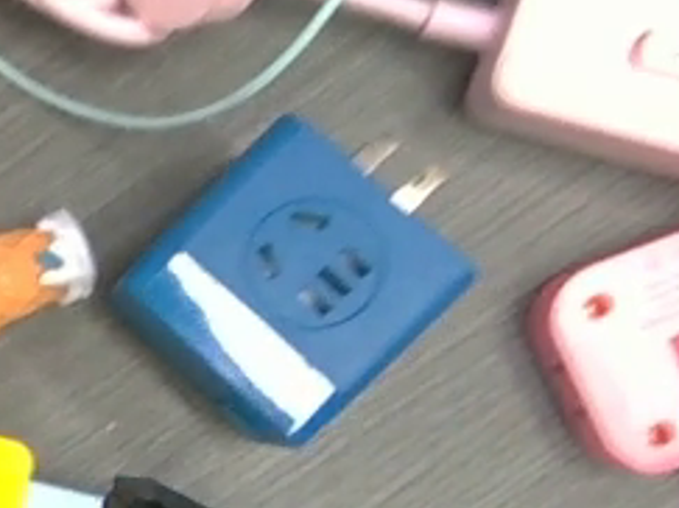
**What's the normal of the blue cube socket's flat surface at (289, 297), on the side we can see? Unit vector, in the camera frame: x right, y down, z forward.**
[0.23, -0.13, -0.97]

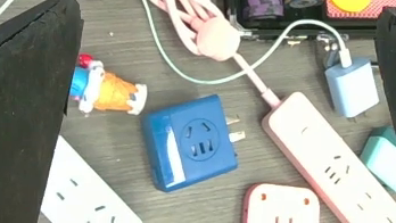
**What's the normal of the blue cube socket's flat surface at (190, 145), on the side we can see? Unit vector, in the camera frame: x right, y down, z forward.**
[0.22, -0.10, -0.97]

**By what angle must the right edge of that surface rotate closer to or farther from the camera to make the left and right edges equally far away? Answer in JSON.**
{"turn": "closer", "degrees": 12}

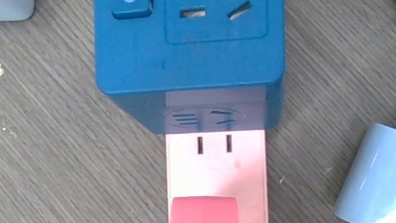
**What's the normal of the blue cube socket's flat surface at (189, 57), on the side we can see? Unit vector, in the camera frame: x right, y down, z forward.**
[-0.18, -0.23, -0.96]

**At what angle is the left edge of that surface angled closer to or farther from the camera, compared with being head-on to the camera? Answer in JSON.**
{"direction": "farther", "degrees": 12}

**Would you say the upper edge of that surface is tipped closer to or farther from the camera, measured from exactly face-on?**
Farther.

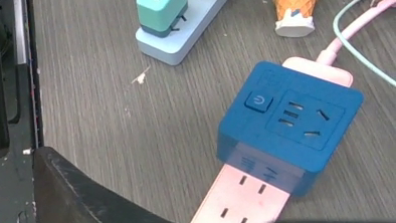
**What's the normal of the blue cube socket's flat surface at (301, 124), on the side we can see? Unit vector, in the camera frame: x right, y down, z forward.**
[-0.02, -0.40, -0.91]

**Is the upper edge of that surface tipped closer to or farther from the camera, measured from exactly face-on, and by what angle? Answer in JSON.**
{"direction": "farther", "degrees": 23}

